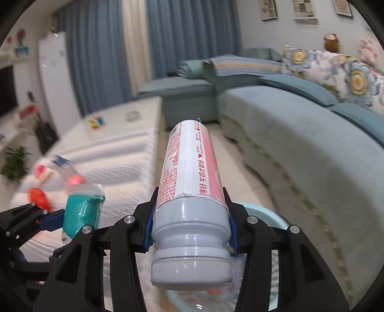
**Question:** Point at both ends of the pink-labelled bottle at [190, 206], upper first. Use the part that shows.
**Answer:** [187, 120] and [193, 290]

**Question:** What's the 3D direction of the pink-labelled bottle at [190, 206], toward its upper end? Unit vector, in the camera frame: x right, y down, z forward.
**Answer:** x=-0.03, y=-0.61, z=0.79

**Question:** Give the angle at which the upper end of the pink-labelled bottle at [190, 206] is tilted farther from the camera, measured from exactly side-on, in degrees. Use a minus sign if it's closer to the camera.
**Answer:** 49

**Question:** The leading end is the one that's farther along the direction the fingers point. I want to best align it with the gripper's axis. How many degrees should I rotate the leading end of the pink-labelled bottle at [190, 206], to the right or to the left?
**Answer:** Turn it 2 deg to the right

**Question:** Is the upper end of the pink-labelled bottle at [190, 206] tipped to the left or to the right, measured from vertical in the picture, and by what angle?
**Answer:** 2 deg to the left

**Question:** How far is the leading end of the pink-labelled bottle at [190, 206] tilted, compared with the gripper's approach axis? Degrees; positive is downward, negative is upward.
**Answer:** -23

